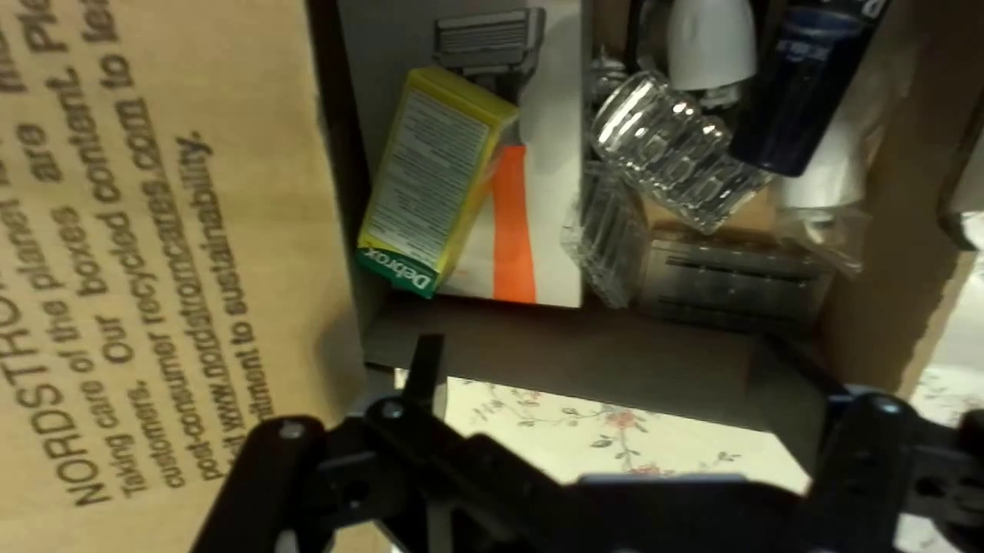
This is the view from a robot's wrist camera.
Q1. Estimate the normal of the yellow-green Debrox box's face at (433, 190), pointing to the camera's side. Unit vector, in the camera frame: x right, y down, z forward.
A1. (-0.29, 0.44, -0.85)

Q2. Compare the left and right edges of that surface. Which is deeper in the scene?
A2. Left

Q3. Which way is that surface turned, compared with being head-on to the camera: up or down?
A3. Down

